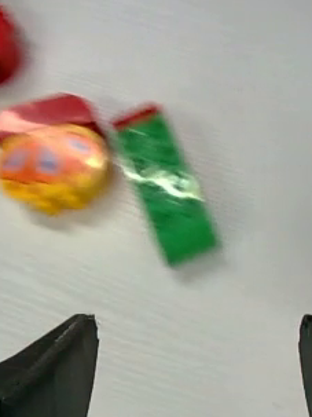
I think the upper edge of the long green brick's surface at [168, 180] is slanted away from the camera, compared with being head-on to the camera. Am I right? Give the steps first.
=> Normal (right, down, forward): x=-0.15, y=-0.19, z=-0.97
Result: yes
